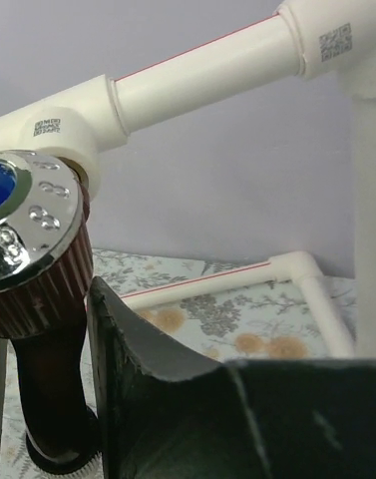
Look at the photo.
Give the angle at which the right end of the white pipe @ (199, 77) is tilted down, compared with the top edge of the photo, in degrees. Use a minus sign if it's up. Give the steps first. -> Ends: right (295, 37); left (119, 111)
Result: -23
